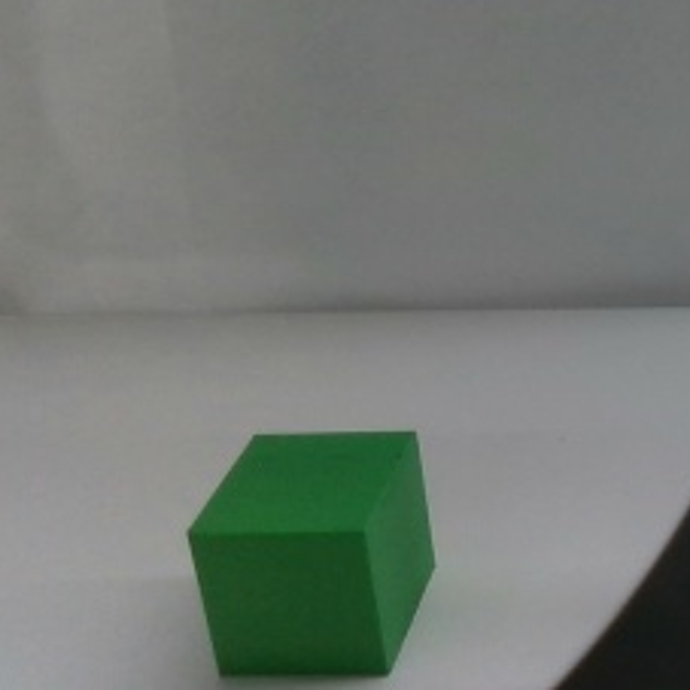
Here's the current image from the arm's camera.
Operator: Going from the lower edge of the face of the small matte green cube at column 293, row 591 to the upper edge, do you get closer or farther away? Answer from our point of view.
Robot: Closer.
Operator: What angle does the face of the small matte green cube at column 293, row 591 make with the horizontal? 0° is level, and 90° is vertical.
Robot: 85 degrees.
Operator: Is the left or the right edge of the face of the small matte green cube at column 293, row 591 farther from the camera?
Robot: Left.
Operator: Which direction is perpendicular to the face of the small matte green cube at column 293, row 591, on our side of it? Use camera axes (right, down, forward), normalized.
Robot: x=-0.34, y=0.40, z=-0.85
